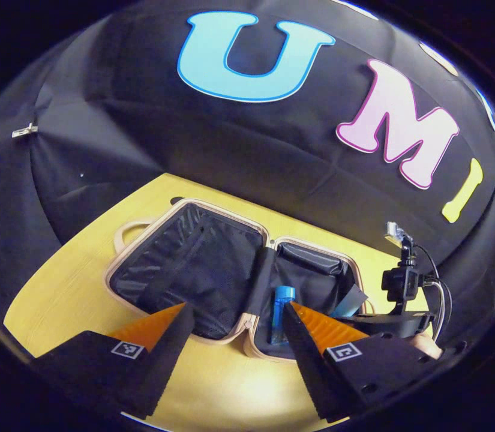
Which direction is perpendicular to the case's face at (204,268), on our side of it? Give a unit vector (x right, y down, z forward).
(0.29, -0.73, -0.62)
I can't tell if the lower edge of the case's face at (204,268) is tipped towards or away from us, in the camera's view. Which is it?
Towards.
